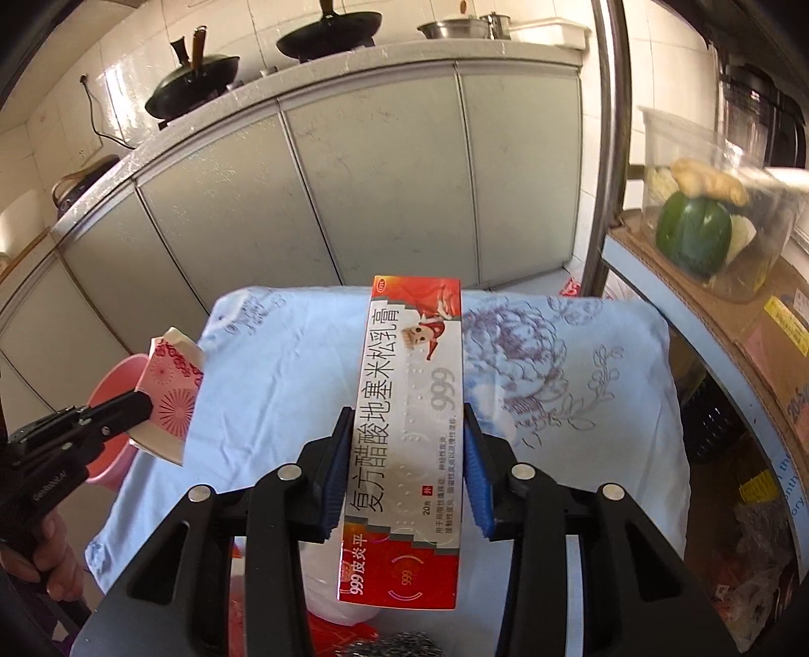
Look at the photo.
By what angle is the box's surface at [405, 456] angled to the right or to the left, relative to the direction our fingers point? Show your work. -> Normal (right, down, forward): [-0.04, -0.51, -0.86]
Fingers: [0.00, -0.24, 0.97]
Result: 3 deg to the left
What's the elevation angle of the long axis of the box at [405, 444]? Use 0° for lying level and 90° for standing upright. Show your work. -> Ends: upper [413, 276]; lower [396, 608]
Axis, lower to upper (right, down, forward): [0.05, -0.86, 0.51]
Up: [-0.18, -0.68, -0.71]
Result: 12 deg
